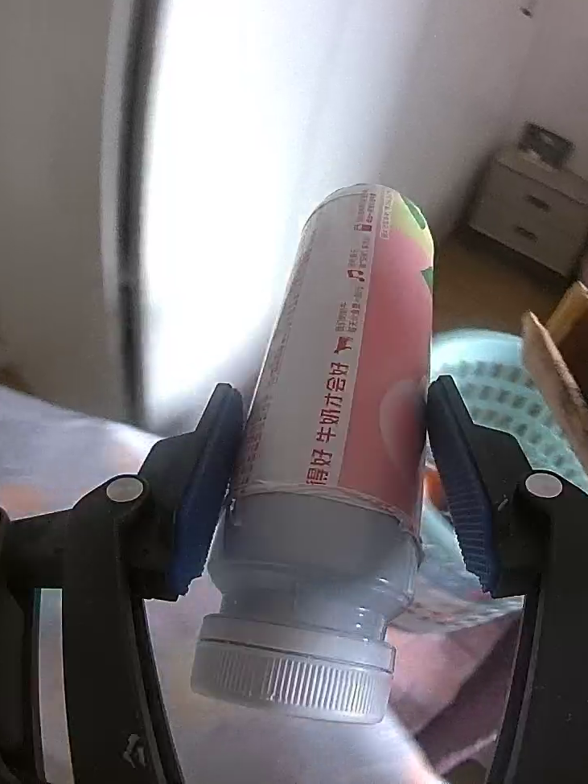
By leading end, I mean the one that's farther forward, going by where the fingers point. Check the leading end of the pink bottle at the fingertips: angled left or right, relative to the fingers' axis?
right
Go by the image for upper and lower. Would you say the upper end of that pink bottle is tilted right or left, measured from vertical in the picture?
right
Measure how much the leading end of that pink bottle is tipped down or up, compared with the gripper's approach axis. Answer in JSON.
{"direction": "up", "degrees": 29}
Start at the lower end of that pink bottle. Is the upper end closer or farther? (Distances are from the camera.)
farther
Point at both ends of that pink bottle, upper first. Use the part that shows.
[371, 184] and [287, 719]
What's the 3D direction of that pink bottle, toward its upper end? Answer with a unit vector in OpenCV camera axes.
(0.18, -0.84, 0.51)
